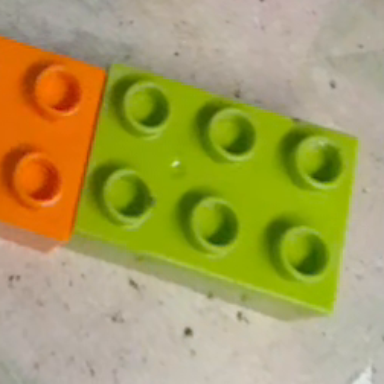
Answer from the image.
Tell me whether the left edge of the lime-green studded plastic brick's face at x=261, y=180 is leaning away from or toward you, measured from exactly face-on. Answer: toward me
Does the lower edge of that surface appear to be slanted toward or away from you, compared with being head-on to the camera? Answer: toward me
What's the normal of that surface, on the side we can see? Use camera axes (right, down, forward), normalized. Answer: [0.29, -0.15, -0.95]
